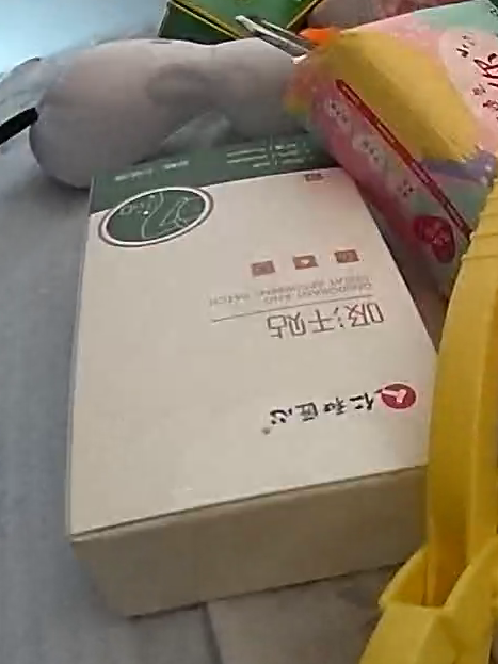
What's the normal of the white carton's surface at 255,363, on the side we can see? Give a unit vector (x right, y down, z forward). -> x=-0.14, y=-0.73, z=-0.67
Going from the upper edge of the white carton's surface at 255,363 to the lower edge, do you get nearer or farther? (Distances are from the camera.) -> nearer
